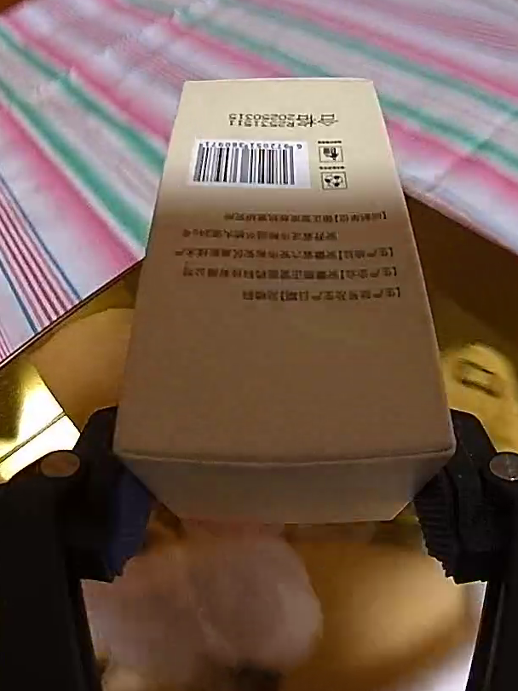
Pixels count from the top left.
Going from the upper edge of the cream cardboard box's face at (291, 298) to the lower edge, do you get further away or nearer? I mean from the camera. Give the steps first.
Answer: Normal (right, down, forward): (-0.02, -0.46, -0.89)
Result: Nearer
